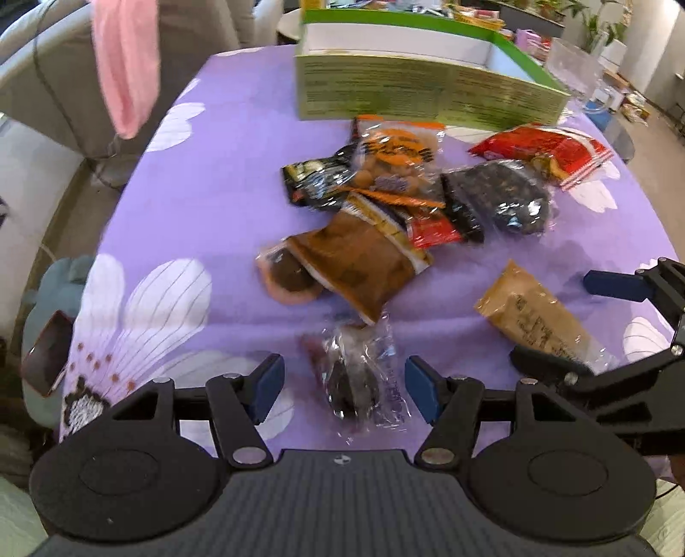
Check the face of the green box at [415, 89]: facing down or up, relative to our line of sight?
down
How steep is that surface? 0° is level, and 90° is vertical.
89°
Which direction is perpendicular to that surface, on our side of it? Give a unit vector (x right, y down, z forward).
[0.04, 0.88, -0.48]
